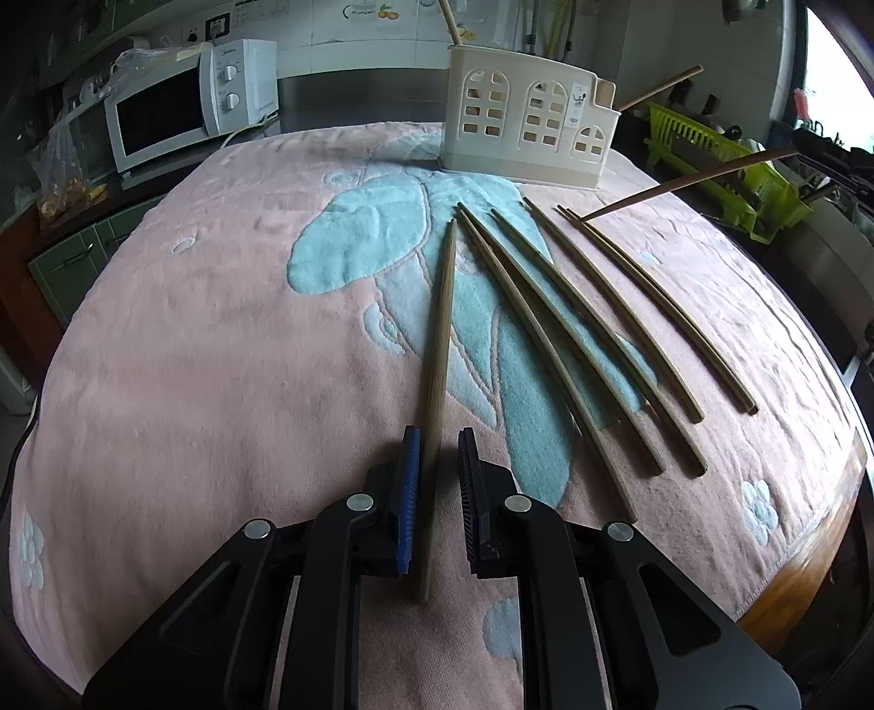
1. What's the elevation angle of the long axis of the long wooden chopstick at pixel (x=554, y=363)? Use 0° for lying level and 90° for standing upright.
1°
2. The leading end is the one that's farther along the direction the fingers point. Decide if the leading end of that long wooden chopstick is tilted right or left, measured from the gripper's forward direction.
Left
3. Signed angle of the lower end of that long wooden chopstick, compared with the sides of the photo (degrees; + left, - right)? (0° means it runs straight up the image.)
-30
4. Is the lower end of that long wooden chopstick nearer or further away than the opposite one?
Nearer
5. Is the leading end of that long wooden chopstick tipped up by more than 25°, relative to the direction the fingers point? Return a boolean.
True
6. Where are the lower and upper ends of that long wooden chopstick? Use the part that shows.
(x=634, y=522) and (x=457, y=212)
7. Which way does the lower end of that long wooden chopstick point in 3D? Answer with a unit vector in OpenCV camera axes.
[0.27, 0.76, -0.59]
